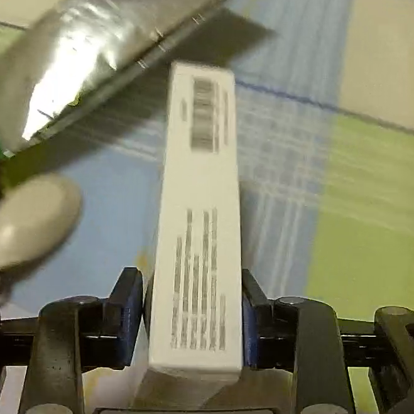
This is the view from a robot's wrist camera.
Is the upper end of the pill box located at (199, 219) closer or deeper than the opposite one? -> Deeper
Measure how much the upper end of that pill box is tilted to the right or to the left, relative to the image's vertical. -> 1 degree right
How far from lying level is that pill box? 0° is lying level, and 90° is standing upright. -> 2 degrees
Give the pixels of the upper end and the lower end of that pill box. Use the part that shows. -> (200, 64) and (196, 374)
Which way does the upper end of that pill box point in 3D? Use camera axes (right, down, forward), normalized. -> (0.00, -0.83, 0.56)
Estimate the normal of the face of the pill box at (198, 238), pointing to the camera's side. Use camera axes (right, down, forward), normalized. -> (0.10, -0.56, -0.82)
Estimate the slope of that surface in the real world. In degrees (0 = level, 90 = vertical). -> 2 degrees
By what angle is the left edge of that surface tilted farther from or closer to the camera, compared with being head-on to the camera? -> 6 degrees closer
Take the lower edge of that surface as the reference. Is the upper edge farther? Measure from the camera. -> Yes
